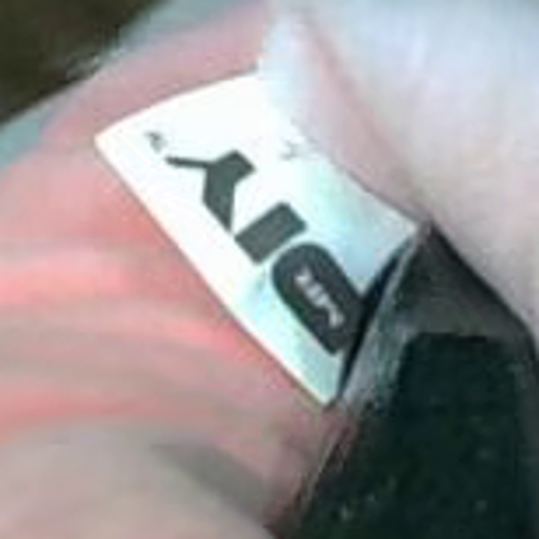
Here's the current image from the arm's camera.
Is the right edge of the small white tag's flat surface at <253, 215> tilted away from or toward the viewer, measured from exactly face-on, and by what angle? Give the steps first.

Normal (right, down, forward): (-0.33, -0.46, -0.82)
Result: toward by 23°

